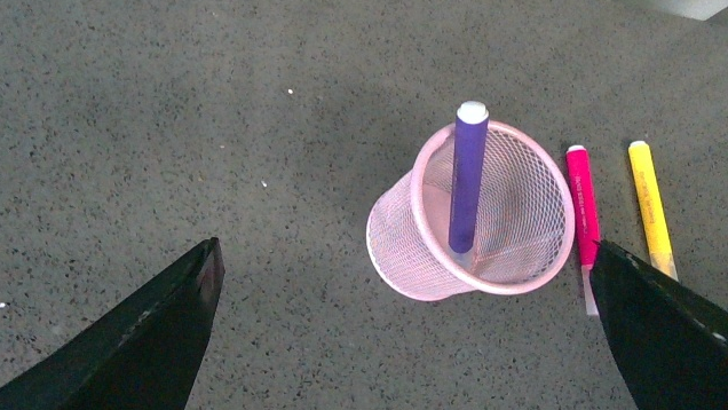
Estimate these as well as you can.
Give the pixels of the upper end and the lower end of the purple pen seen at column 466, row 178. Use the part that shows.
column 475, row 101 and column 457, row 254
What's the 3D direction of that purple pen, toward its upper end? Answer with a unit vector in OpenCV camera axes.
[-0.03, -0.76, -0.65]
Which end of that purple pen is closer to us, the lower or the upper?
The upper end
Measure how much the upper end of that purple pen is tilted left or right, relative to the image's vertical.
7° right
